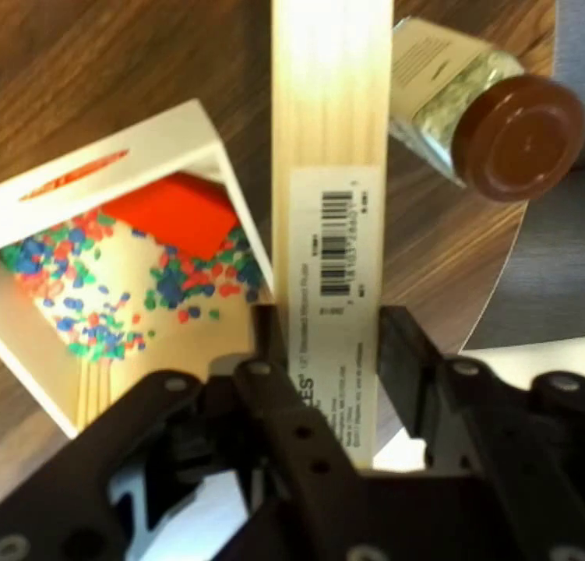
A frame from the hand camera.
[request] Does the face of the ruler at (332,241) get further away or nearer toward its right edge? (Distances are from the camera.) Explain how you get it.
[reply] Normal (right, down, forward): (0.13, 0.22, -0.97)
Result: Further away
